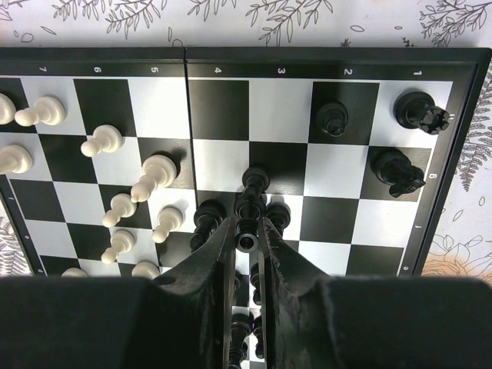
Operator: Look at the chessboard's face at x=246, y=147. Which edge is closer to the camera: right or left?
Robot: The right edge
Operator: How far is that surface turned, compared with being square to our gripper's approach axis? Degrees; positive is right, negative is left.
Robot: -8
